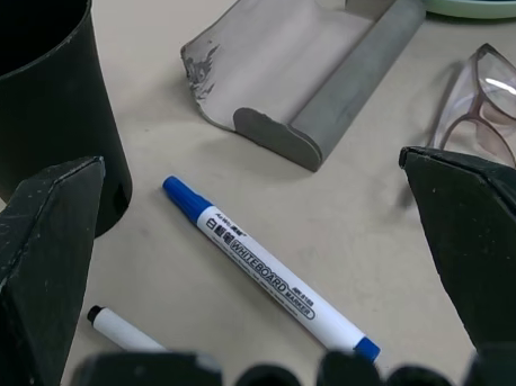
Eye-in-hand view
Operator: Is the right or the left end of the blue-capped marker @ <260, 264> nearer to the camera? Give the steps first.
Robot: Ends: left <165, 179>; right <371, 363>
Axis, right to left (right, down, forward): (-0.73, -0.57, 0.37)
Result: right
